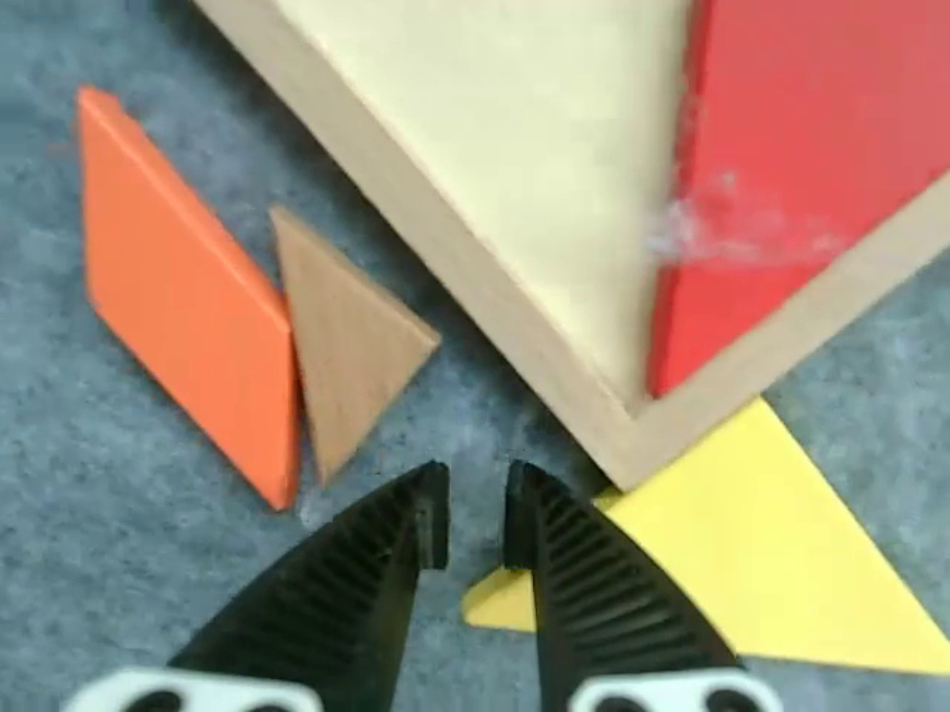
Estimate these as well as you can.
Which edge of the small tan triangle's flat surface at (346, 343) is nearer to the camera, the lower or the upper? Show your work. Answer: Normal (right, down, forward): [-0.07, 0.21, -0.98]
Result: Upper
